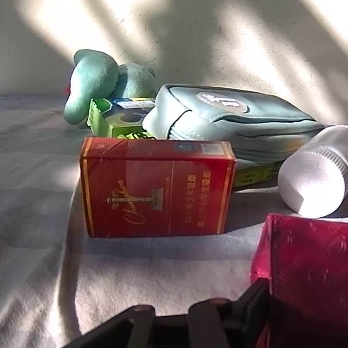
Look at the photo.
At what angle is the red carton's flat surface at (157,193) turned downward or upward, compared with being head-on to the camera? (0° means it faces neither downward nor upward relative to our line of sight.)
33° down
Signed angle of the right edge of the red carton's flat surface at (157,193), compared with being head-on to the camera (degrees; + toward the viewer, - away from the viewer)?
-3
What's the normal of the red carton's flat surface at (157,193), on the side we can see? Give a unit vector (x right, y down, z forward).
x=0.08, y=0.50, z=-0.86
